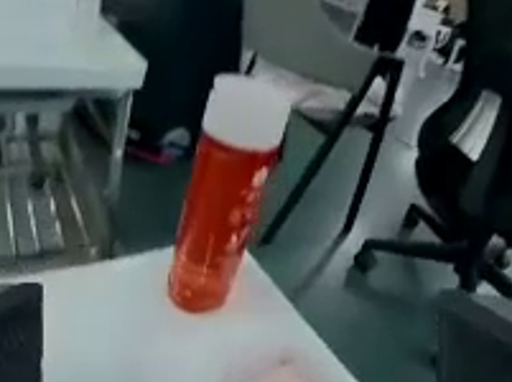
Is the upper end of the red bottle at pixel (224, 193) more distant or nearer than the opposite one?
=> Nearer
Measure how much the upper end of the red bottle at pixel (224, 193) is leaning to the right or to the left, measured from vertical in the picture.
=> 16° to the right
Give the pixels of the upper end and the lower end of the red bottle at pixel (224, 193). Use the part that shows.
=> (257, 79) and (189, 311)
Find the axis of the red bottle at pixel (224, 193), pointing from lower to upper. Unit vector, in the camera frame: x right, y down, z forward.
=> (0.27, -0.80, -0.53)
